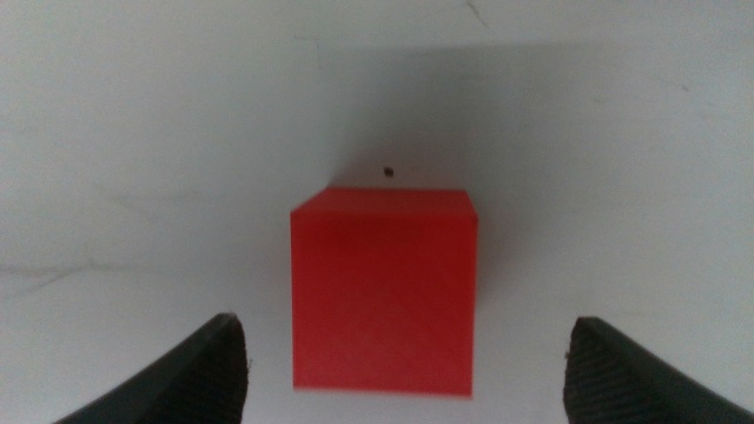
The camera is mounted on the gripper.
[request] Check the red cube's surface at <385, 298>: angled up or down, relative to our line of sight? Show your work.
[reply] Normal (right, down, forward): [-0.13, 0.10, -0.99]
Result: Down
